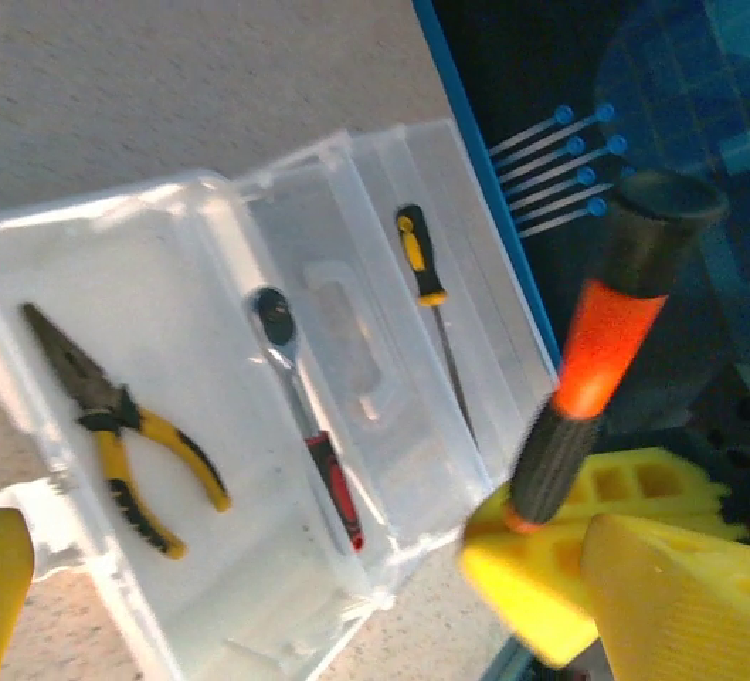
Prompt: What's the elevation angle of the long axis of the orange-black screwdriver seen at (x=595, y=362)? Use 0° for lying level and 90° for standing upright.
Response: 39°.

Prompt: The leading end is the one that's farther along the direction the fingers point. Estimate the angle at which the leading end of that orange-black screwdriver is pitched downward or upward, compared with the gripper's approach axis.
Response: 75° down.

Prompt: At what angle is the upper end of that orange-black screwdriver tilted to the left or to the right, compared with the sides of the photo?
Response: 24° right.

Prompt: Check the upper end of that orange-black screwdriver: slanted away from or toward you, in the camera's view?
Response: Toward.

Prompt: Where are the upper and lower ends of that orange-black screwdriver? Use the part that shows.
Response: (x=678, y=173) and (x=518, y=533)

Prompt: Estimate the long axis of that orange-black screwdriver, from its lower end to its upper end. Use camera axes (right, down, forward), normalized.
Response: x=0.05, y=-0.74, z=-0.68

